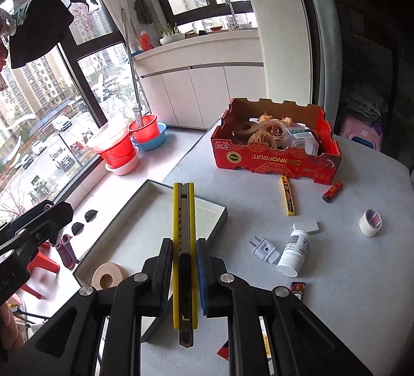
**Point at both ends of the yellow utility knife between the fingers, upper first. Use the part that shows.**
(x=183, y=182) and (x=186, y=347)

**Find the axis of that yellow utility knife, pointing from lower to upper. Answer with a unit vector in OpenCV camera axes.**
(-0.07, -0.89, 0.44)

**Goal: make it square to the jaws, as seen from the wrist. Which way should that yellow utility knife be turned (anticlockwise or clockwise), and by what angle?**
turn it clockwise by 1 degree

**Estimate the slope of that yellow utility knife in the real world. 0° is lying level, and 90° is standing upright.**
15 degrees

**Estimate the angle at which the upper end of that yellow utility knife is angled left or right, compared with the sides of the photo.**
left by 1 degree

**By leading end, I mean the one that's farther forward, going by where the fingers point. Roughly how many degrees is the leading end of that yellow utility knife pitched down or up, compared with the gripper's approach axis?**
up by 51 degrees

